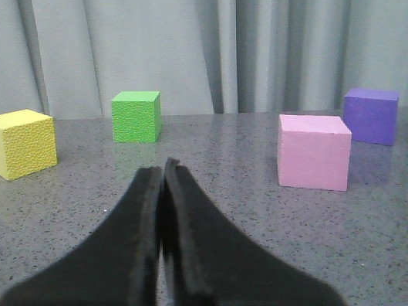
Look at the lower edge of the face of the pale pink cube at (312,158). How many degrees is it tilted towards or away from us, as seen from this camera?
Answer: Away by 22°.
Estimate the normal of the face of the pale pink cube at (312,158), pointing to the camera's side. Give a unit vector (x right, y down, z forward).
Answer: [-0.16, 0.36, -0.92]
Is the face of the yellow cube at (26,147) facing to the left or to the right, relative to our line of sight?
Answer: Right.
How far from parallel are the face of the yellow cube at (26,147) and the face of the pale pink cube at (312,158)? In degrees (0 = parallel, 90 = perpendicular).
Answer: 60°.
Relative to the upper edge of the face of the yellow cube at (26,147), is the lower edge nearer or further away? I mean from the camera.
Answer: Further away.
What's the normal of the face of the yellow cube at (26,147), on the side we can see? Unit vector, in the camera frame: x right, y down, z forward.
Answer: [0.77, 0.24, -0.59]
